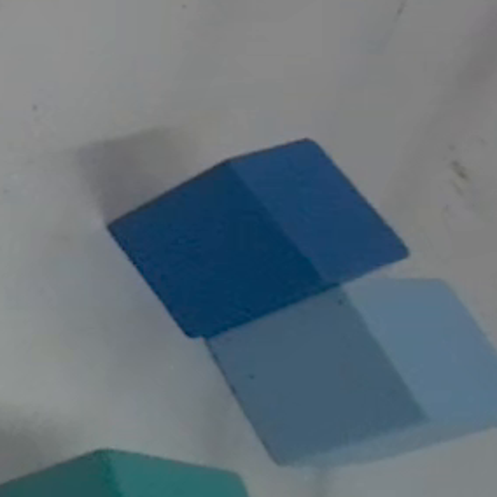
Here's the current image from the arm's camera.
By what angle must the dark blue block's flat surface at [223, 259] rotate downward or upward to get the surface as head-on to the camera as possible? Turn it up by 13 deg.
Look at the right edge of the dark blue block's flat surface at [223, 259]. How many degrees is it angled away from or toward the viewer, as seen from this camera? Toward by 28 deg.
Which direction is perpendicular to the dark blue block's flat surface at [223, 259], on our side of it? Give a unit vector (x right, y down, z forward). x=-0.44, y=0.20, z=-0.87
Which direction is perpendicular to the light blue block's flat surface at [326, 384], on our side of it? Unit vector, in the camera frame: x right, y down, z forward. x=-0.53, y=0.09, z=-0.84
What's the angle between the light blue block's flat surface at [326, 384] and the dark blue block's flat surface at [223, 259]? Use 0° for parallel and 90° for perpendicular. 8 deg.
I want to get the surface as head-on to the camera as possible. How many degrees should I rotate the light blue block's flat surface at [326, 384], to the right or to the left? Turn it right by 31 deg.
